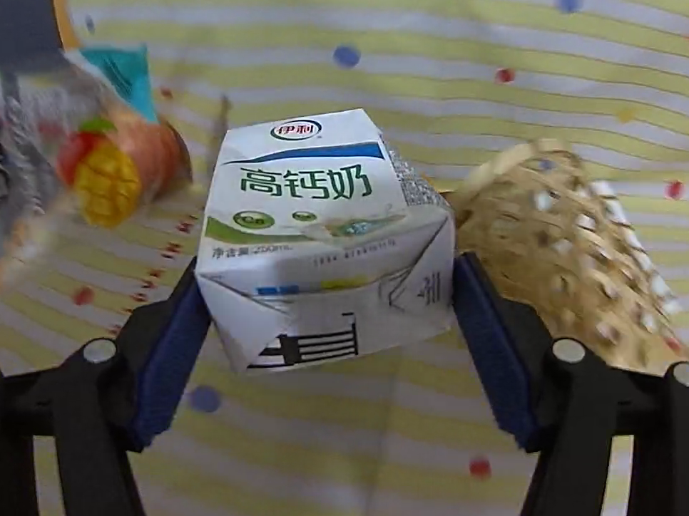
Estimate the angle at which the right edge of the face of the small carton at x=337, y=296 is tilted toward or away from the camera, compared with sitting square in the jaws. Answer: 9 degrees away from the camera
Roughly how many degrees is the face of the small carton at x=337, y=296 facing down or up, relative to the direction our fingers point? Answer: 1 degree down
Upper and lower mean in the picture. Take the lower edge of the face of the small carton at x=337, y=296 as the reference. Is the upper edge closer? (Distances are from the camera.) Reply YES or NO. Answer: YES
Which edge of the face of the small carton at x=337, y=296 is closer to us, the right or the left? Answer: the left edge
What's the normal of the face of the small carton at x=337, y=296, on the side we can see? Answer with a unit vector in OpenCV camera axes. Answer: x=0.19, y=0.47, z=-0.86
